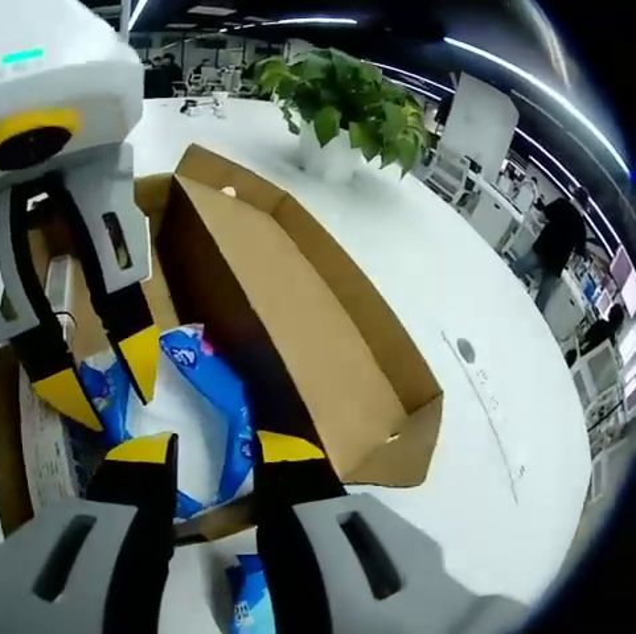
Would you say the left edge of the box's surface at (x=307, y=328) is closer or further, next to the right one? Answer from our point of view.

Closer.

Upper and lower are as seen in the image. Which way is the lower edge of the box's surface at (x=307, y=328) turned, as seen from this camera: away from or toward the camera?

Toward the camera.

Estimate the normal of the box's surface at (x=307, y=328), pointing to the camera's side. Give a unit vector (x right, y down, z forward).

x=0.70, y=-0.64, z=-0.33

